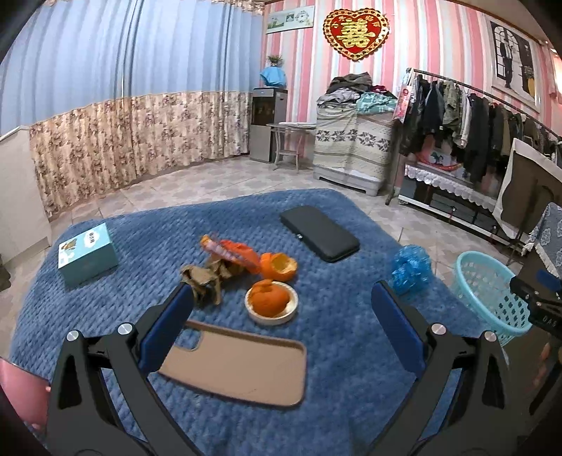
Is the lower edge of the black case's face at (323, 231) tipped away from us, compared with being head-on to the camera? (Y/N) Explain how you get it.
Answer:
Normal (right, down, forward): (0.03, -0.80, -0.59)
Result: N
